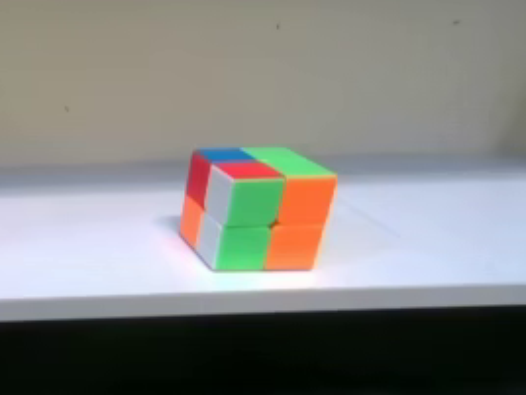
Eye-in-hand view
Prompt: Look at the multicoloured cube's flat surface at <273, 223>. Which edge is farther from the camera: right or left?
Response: Right

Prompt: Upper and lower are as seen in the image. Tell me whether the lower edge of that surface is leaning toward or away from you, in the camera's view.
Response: Away

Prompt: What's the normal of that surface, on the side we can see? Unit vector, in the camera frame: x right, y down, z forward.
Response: x=0.39, y=0.41, z=-0.82

